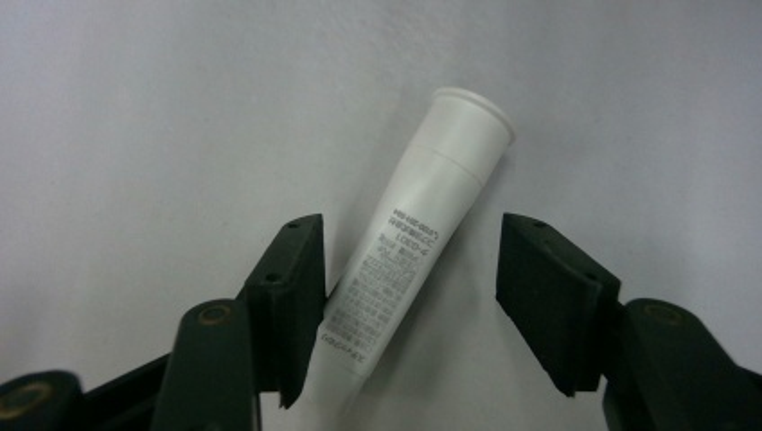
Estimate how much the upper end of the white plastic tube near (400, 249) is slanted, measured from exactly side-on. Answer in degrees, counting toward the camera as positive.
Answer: 5
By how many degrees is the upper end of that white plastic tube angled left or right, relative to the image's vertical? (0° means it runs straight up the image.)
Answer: right by 29°
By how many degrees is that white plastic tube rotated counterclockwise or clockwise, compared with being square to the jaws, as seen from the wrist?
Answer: clockwise by 30°
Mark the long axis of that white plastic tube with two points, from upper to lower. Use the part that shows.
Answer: (483, 98) and (312, 408)
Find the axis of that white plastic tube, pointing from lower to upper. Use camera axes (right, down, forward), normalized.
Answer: (0.48, -0.88, -0.03)
